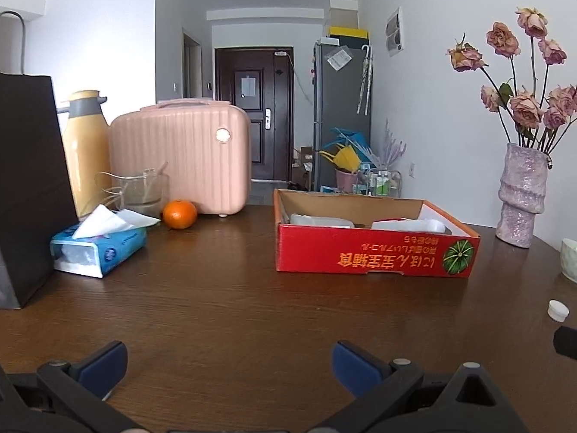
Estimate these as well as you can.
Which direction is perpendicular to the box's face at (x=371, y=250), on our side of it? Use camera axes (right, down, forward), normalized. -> x=0.05, y=0.35, z=-0.94
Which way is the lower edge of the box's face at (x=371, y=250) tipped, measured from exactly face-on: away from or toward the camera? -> Away
